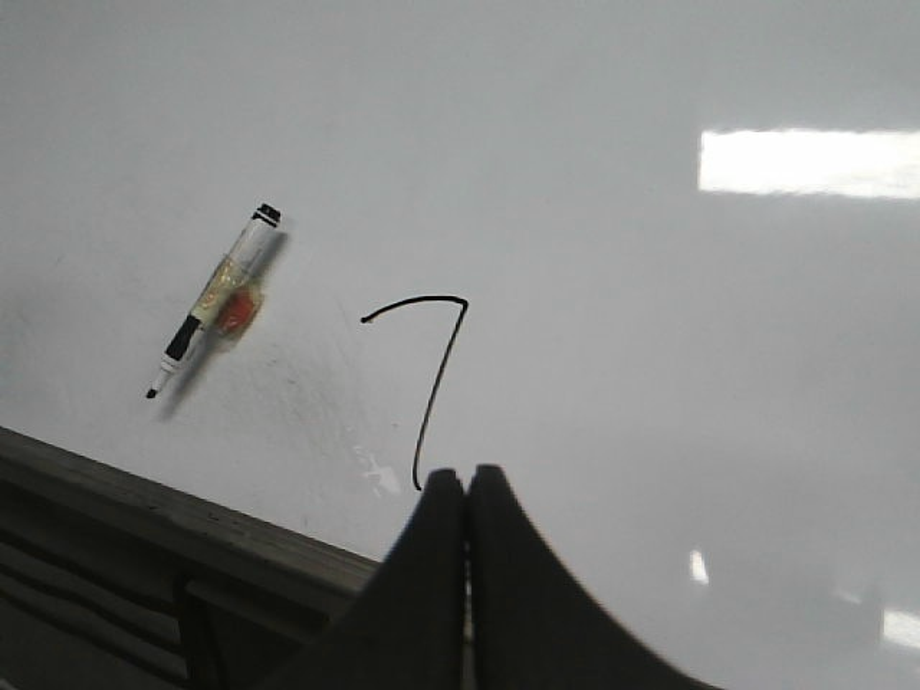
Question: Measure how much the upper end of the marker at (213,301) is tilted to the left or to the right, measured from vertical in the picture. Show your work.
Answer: Ends: upper (275,210); lower (146,397)
Result: 35 degrees to the right.

